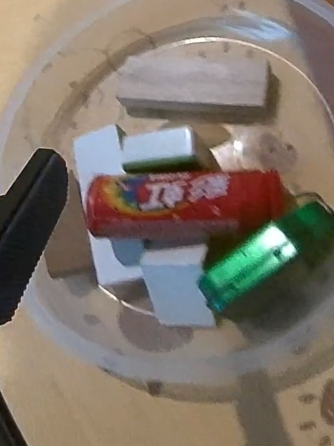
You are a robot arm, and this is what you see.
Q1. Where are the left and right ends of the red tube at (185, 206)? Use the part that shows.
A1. (85, 206) and (285, 200)

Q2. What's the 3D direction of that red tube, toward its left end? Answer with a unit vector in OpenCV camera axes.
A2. x=-0.99, y=0.02, z=0.14

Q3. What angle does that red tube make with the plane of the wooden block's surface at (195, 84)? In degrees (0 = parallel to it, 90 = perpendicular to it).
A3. 11 deg

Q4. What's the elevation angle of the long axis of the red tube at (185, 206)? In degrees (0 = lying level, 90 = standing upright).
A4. 11 deg

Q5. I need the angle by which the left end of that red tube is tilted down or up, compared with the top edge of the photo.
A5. 2 deg down

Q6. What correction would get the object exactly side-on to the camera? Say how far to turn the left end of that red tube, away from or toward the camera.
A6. turn it 6 deg toward the camera

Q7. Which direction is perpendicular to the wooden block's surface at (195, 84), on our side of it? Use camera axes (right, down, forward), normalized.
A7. x=-0.33, y=-0.21, z=-0.92

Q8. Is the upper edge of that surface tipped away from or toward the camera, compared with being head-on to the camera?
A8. away

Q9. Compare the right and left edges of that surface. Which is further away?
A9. left

